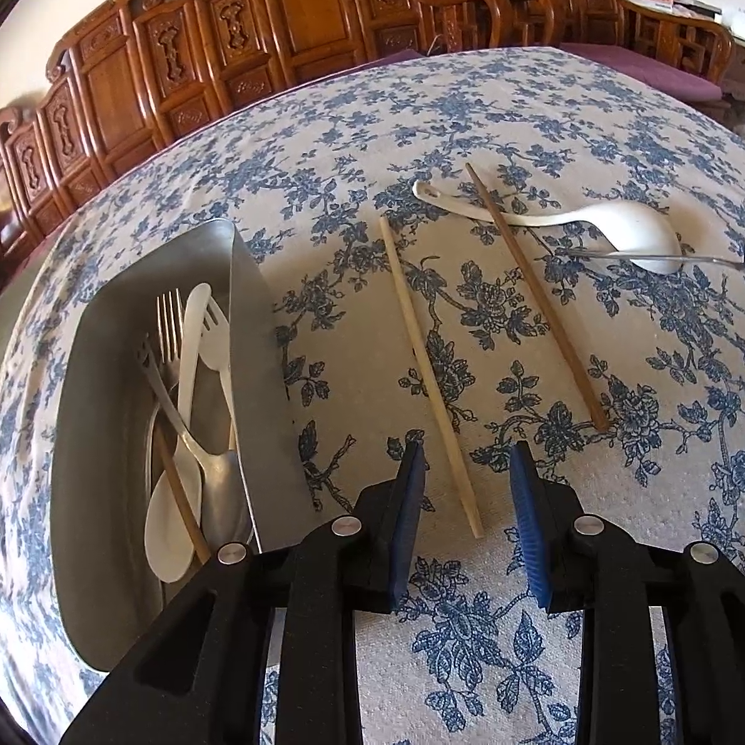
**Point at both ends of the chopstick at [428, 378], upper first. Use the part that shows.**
[380, 216] and [482, 537]

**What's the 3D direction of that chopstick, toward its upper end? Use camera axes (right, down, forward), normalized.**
(-0.18, -0.82, 0.54)

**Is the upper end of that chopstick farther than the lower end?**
yes

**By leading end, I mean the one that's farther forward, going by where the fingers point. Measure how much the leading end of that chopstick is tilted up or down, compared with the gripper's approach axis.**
up by 42°

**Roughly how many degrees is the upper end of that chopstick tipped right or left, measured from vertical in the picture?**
left by 18°

